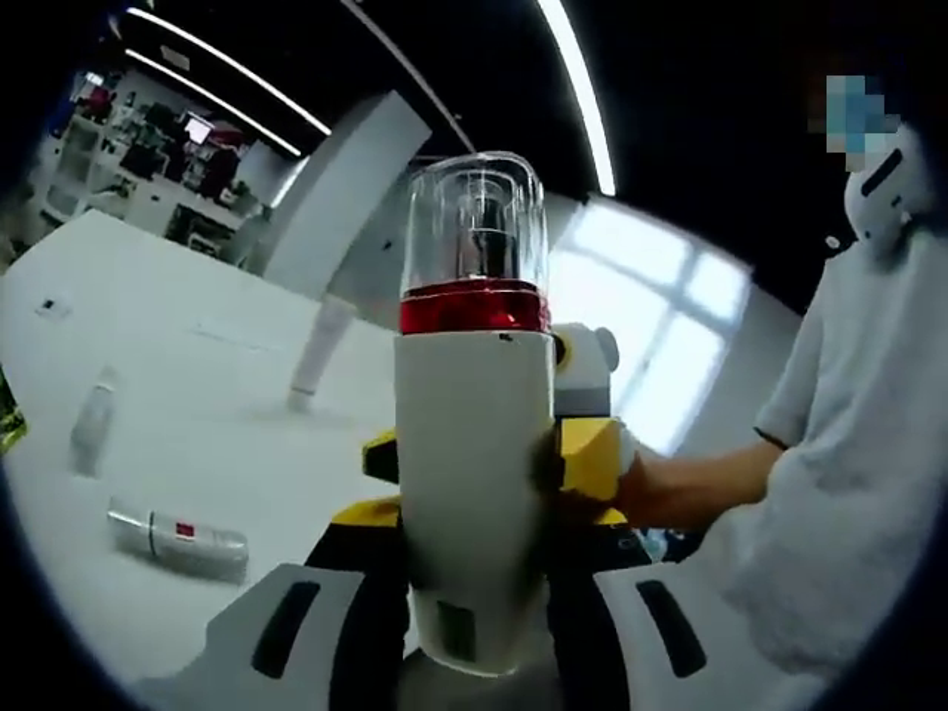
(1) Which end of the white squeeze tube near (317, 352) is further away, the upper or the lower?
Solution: the lower end
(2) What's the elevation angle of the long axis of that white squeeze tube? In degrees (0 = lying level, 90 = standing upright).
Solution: 87 degrees
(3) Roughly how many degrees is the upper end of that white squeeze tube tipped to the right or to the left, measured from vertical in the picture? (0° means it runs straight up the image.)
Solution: to the right by 24 degrees
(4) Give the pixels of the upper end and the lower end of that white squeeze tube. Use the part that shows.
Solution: (341, 300) and (295, 405)
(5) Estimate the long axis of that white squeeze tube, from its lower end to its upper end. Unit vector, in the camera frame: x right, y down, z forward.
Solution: [0.52, -0.85, -0.12]
